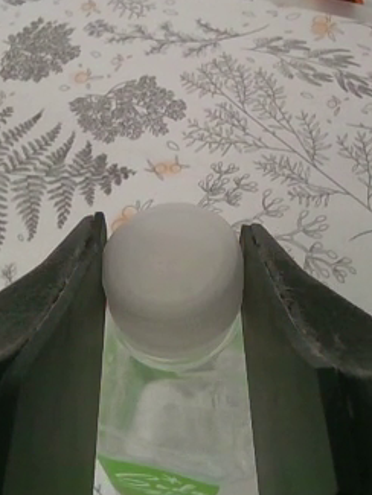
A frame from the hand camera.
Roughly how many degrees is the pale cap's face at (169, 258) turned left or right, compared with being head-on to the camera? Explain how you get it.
Normal (right, down, forward): (-0.09, -0.61, -0.78)
Result: 8 degrees left.

